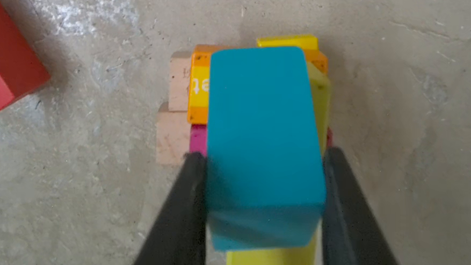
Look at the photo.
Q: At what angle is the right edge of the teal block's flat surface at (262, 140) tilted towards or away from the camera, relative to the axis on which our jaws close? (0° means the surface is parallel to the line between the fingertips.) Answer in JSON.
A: {"direction": "towards", "degrees": 2}
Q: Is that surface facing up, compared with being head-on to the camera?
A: Yes.
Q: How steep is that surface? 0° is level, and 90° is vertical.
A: 42°.
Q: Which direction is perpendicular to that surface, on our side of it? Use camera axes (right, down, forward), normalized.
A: x=-0.07, y=-0.33, z=-0.94
